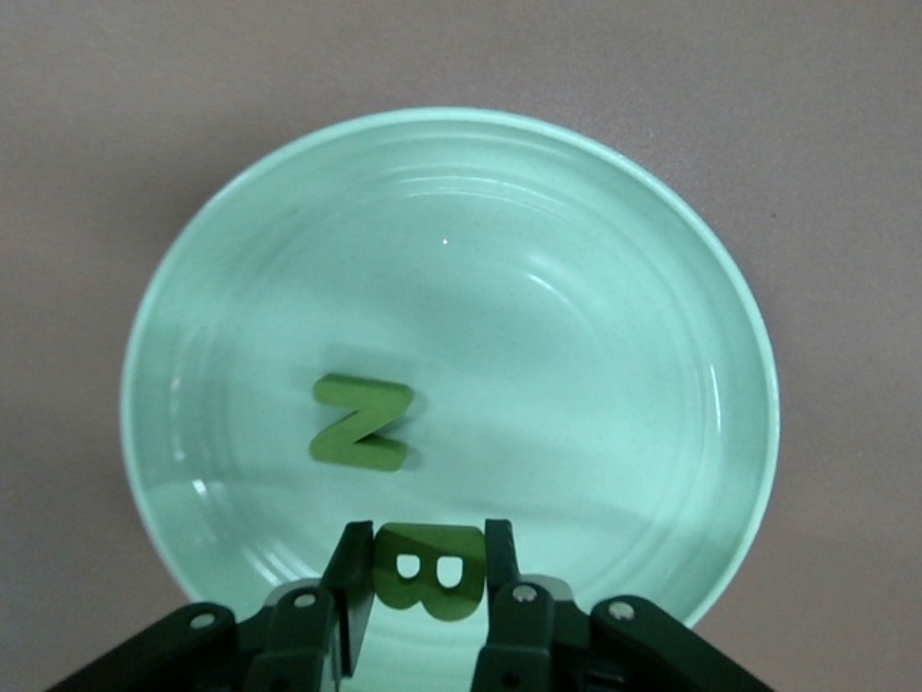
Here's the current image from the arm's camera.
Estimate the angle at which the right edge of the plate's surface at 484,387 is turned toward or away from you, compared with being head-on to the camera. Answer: 0 deg
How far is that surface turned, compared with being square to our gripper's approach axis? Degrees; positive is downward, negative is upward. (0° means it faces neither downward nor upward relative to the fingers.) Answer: 6
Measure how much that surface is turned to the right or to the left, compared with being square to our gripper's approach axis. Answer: 2 deg to the left
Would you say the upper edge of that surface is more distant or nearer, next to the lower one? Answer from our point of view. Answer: Nearer
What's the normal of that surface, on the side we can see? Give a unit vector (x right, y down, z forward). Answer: [-0.04, 0.22, -0.97]
